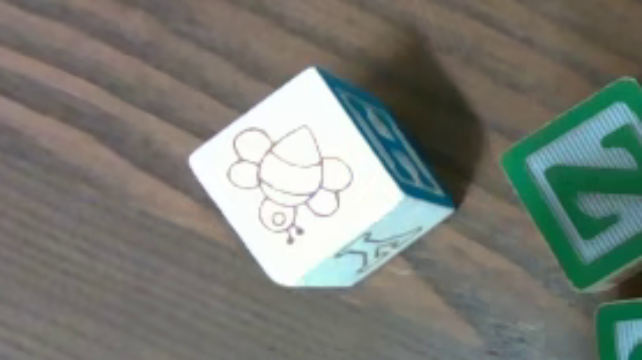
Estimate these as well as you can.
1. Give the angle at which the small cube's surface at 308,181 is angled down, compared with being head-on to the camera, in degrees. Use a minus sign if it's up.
-8
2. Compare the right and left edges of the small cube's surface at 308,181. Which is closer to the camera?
Right.
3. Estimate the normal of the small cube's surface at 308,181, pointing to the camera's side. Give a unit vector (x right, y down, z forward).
x=-0.46, y=-0.12, z=-0.88
